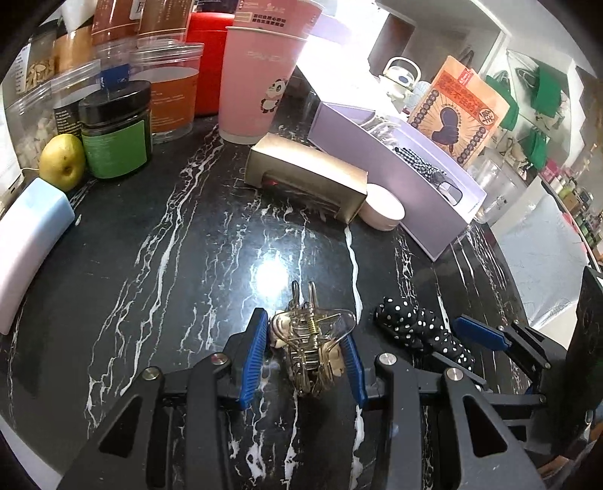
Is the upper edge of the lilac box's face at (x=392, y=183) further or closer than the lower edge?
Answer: closer
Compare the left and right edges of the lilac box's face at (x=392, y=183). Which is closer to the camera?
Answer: right
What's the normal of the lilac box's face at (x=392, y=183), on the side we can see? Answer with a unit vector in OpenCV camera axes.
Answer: [-0.75, 0.33, -0.58]
